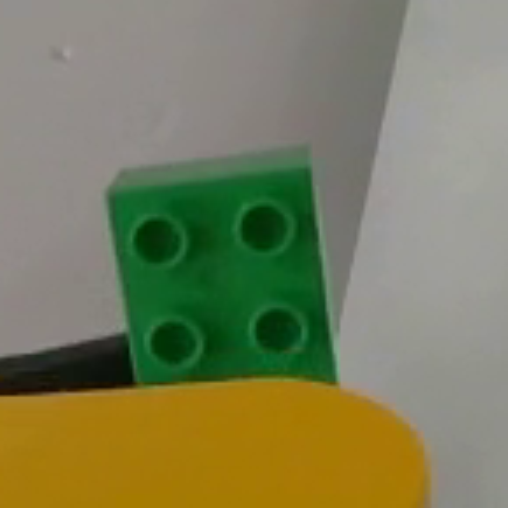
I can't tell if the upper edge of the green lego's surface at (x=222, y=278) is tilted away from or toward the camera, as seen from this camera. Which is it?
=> Toward
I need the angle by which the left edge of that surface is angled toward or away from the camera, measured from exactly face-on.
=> Away by 4 degrees
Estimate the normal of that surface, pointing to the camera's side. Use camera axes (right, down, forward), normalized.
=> (-0.05, 0.13, -0.99)
